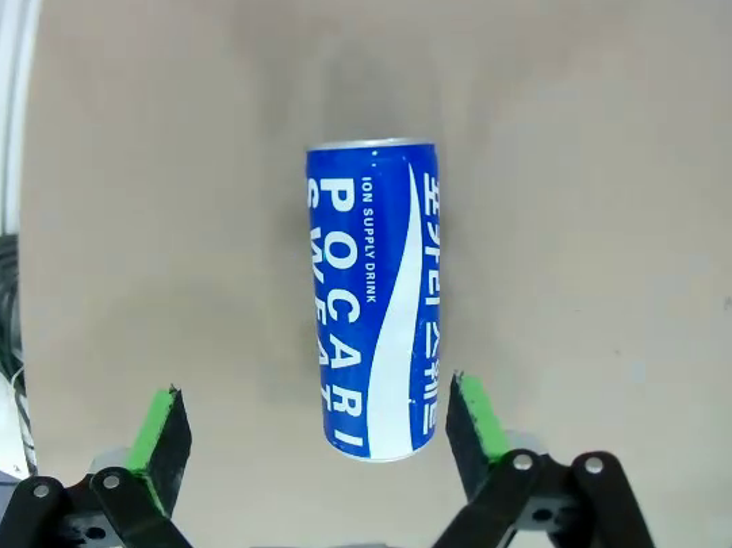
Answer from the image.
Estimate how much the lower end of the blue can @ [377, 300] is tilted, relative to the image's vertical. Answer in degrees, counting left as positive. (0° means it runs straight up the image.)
-2
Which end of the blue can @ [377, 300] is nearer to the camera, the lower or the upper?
upper
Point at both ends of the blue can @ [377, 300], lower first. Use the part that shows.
[379, 461] and [369, 140]
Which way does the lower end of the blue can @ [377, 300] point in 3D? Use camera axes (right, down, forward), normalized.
(0.04, 0.96, 0.28)
